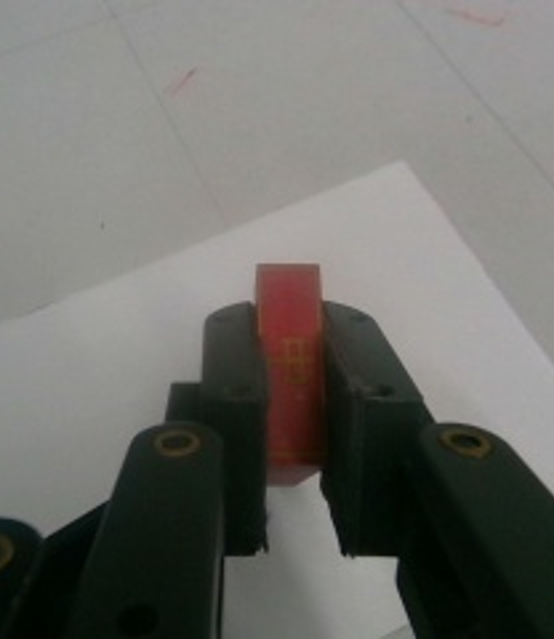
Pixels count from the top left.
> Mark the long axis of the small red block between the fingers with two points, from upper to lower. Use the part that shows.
(283, 263) and (302, 482)
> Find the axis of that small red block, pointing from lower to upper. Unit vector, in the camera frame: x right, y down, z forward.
[-0.07, -0.89, 0.45]
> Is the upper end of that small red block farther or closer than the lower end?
farther
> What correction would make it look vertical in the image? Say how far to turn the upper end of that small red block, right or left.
turn it 5 deg right
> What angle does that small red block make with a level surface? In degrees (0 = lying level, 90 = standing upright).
3 deg
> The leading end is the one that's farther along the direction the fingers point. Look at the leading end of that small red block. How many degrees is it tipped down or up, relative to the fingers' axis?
45 deg up
